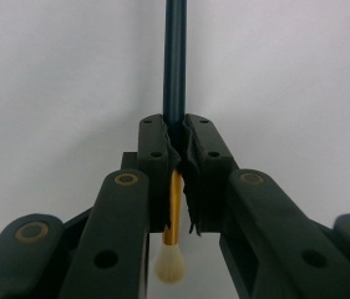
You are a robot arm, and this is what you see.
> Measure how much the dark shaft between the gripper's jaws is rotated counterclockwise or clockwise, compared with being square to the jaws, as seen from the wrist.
0 degrees
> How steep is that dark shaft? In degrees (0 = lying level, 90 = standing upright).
1 degree
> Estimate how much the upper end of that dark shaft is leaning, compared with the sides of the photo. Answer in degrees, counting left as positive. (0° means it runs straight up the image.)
-1
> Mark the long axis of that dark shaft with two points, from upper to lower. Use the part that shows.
(176, 0) and (173, 149)
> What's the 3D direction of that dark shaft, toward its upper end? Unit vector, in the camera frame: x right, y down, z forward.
x=0.02, y=-0.98, z=-0.20
